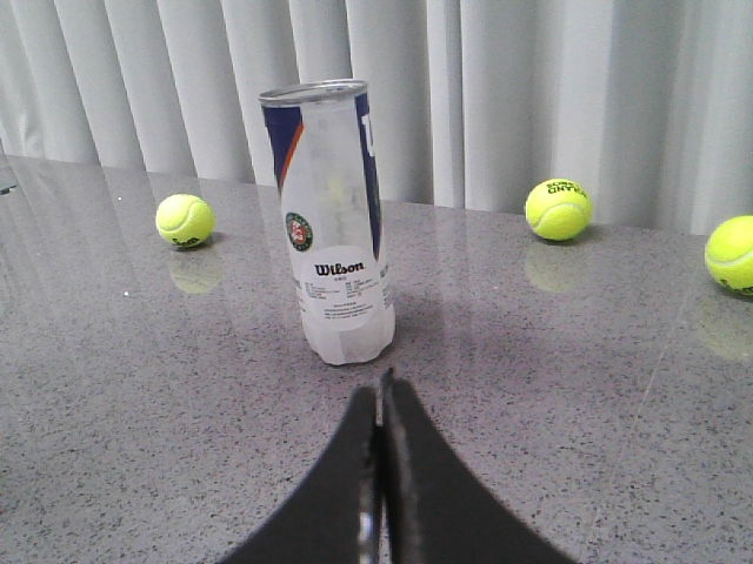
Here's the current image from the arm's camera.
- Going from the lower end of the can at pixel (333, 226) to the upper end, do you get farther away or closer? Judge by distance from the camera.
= Closer
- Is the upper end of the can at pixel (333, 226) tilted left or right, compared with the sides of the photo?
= Left
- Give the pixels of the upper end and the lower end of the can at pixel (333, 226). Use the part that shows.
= (310, 83) and (355, 363)
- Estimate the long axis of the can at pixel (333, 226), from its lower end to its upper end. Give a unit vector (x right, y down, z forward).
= [-0.11, -0.85, -0.51]
